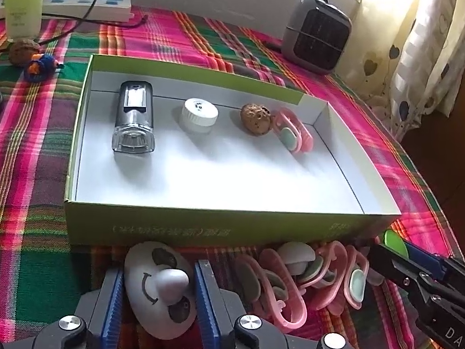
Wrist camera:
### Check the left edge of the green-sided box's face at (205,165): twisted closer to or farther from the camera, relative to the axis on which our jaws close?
Closer.

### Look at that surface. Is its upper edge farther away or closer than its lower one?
Farther away.

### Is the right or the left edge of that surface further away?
Right.

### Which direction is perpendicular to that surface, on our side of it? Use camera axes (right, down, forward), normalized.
(0.39, -0.65, -0.65)

